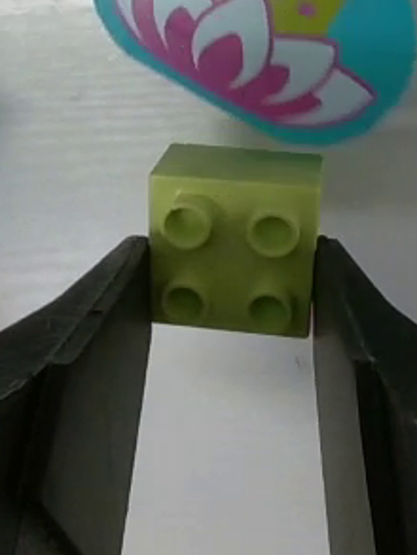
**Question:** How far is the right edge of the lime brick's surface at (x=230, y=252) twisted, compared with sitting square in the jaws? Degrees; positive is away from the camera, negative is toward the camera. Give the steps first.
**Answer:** Normal (right, down, forward): x=-0.14, y=0.43, z=-0.89
Line between the fingertips: x=1.00, y=0.01, z=-0.08
Result: -4

